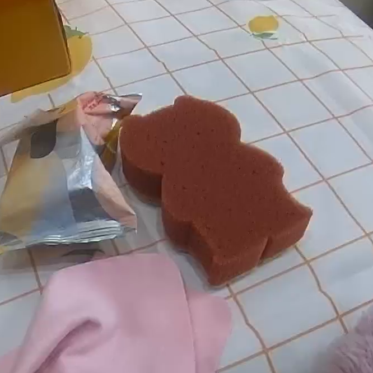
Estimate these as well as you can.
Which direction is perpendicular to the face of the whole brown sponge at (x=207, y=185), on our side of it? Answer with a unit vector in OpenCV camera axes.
x=0.03, y=-0.62, z=-0.78
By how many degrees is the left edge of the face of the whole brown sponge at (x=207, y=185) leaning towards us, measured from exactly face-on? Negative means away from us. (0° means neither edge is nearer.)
5
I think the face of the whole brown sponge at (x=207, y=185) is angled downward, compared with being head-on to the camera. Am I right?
No
